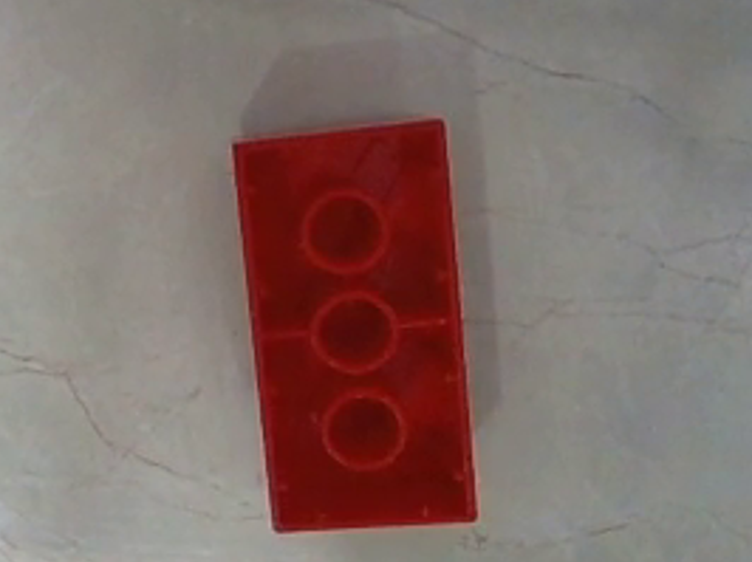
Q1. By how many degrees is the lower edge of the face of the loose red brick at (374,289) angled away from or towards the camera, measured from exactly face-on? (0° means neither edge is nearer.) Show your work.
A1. Normal (right, down, forward): [0.15, 0.18, -0.97]
Result: 11 deg away from the camera

